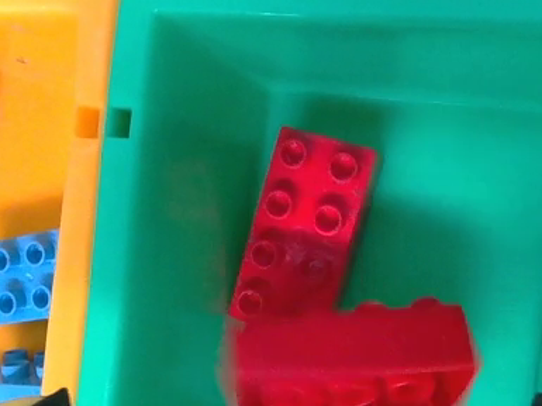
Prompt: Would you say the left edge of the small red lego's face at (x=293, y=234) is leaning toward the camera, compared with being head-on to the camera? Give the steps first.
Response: Normal (right, down, forward): x=-0.23, y=0.00, z=-0.97
Result: No

